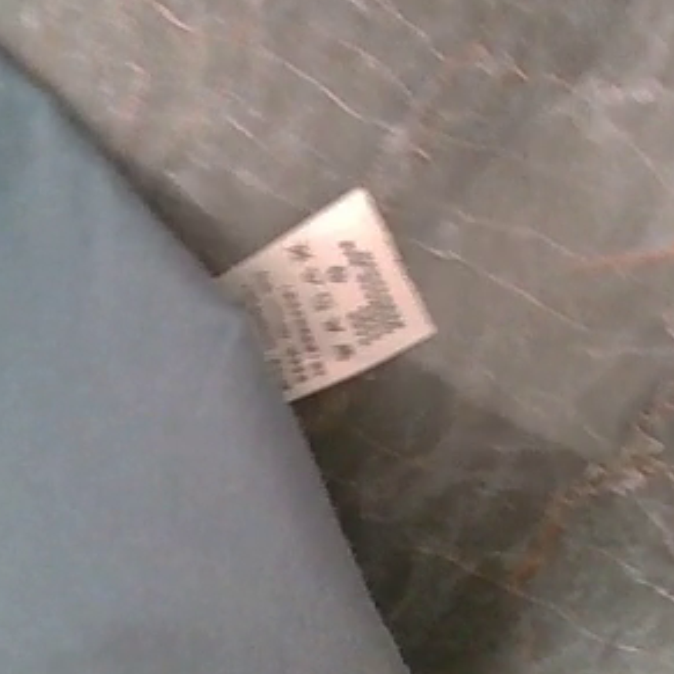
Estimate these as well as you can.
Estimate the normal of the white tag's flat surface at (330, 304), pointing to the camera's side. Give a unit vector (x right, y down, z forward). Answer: (-0.44, 0.01, -0.90)
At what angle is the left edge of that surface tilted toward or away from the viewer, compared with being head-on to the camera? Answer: 27 deg away
